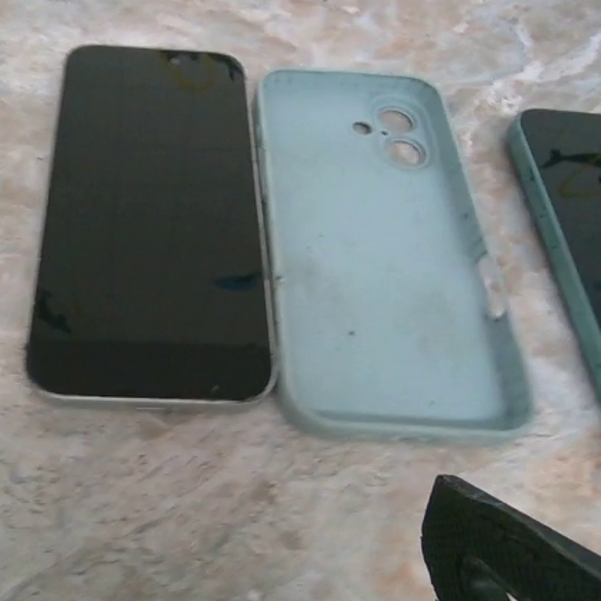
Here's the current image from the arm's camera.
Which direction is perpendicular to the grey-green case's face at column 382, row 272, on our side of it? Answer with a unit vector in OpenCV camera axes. [0.29, -0.50, -0.82]
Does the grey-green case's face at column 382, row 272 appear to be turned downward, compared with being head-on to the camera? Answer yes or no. No.
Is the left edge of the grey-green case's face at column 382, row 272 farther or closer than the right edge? Closer.
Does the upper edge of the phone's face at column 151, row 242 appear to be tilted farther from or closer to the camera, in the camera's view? Farther from the camera.
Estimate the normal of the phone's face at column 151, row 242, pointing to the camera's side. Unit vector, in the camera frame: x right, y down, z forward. [0.30, -0.50, -0.81]
